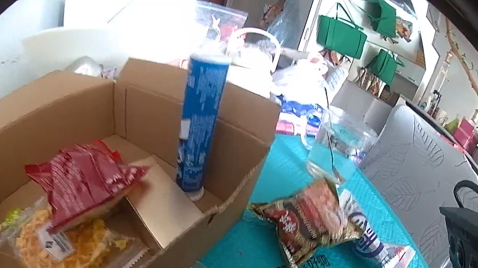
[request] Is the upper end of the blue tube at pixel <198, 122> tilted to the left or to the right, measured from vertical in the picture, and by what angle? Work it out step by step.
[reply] Ends: upper <210, 52>; lower <188, 193>
Result: to the right by 9 deg
